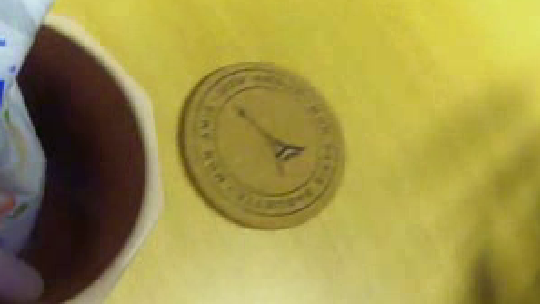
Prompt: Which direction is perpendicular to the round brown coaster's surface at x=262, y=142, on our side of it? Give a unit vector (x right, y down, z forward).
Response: [0.48, -0.27, -0.83]

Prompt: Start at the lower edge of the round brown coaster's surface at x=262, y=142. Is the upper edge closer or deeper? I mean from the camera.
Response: deeper

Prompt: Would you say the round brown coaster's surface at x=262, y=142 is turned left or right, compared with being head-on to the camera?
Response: right

